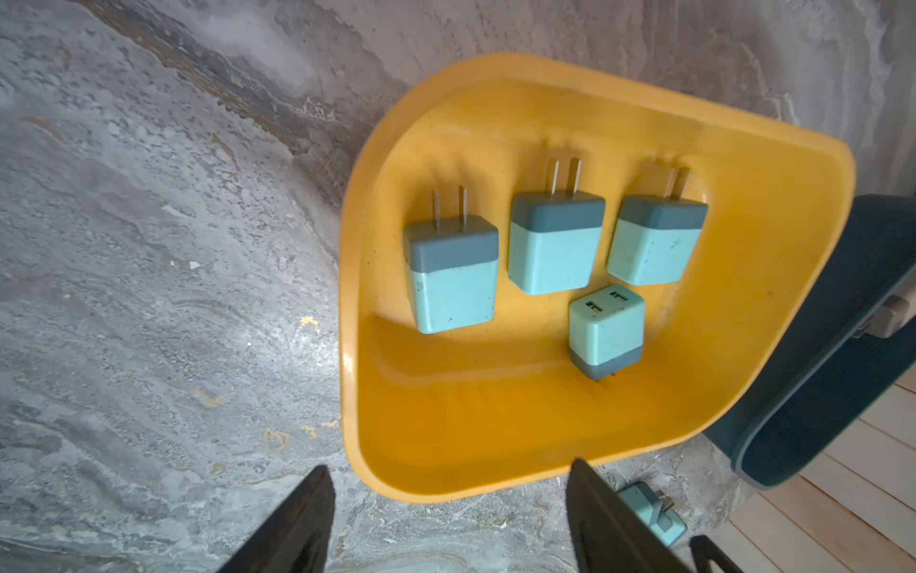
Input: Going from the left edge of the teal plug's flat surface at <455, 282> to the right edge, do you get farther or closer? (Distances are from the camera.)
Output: Farther
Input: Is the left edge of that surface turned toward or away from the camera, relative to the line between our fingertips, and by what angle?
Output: Toward the camera by 18°
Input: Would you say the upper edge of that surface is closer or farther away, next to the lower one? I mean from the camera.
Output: Closer
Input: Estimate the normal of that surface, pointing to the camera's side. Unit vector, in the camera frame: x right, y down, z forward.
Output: x=0.33, y=0.41, z=-0.85
